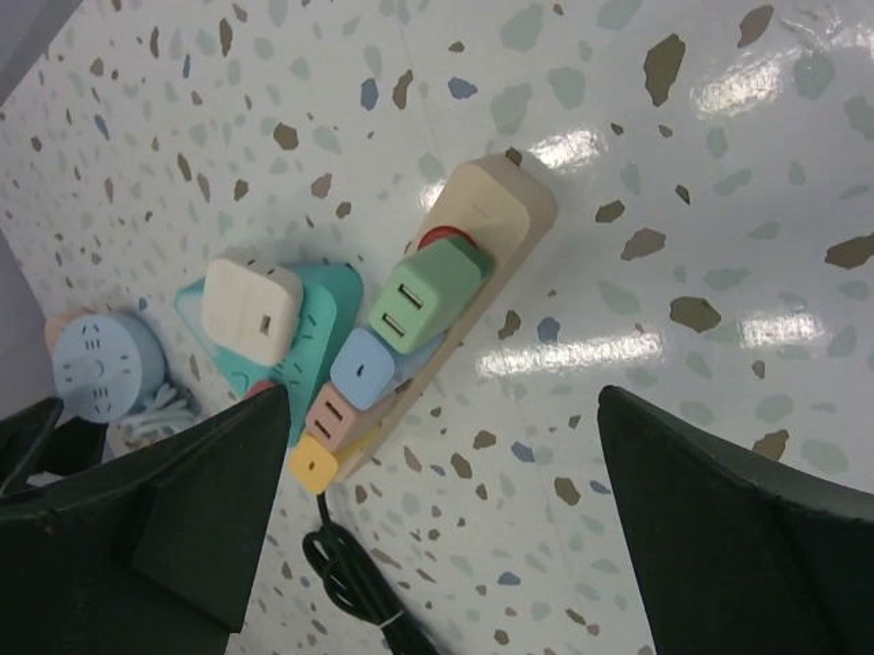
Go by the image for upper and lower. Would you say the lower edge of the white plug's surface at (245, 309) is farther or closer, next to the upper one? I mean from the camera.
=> farther
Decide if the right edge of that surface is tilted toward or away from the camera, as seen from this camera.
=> toward
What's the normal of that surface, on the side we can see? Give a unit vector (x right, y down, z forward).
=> x=-0.24, y=0.51, z=-0.82
